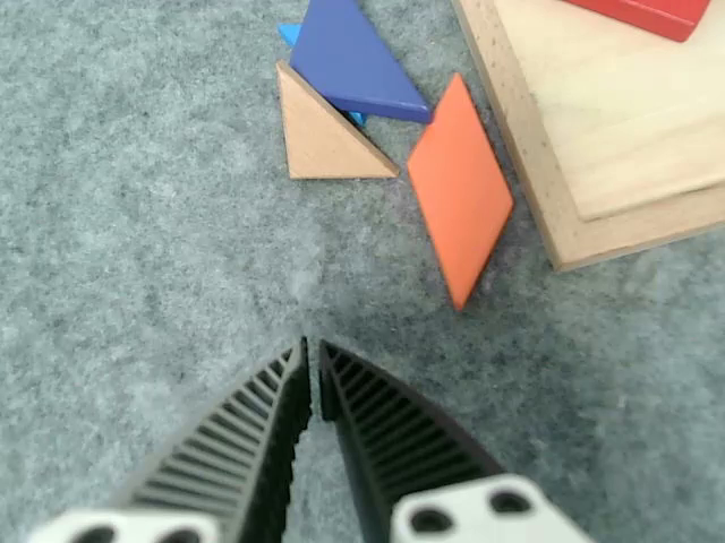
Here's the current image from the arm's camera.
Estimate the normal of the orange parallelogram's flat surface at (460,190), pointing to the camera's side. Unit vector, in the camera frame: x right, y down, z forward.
[-0.43, -0.23, -0.87]

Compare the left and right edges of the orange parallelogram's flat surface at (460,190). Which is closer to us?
right

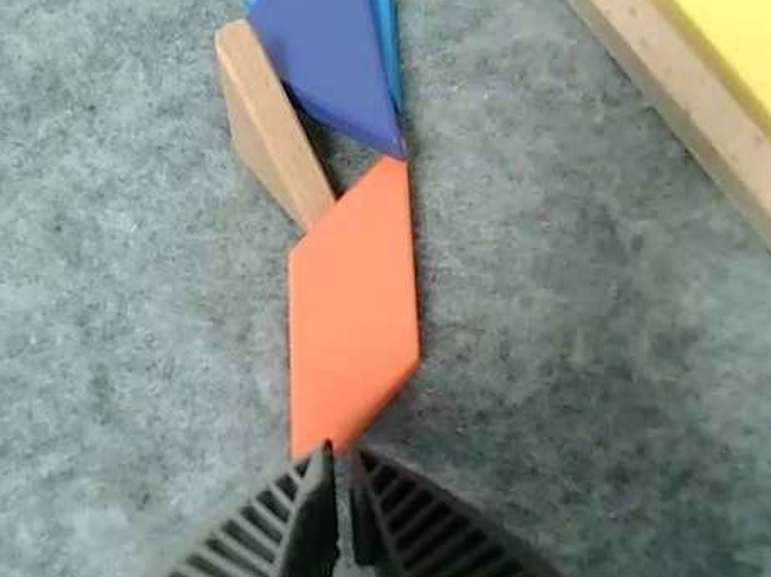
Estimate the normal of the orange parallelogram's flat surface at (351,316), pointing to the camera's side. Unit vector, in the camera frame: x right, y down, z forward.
[-0.14, -0.32, -0.94]

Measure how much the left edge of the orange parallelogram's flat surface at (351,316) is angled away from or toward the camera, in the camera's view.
11° away

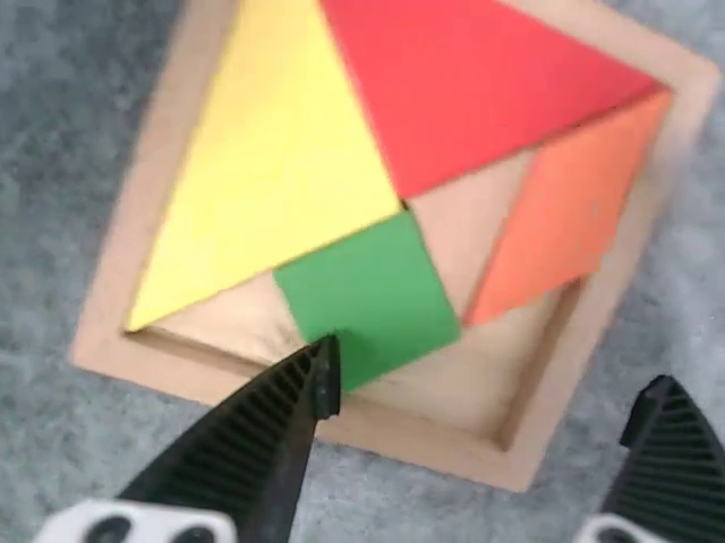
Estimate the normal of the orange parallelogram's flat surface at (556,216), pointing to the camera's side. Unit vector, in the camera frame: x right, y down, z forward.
[0.09, 0.15, -0.99]

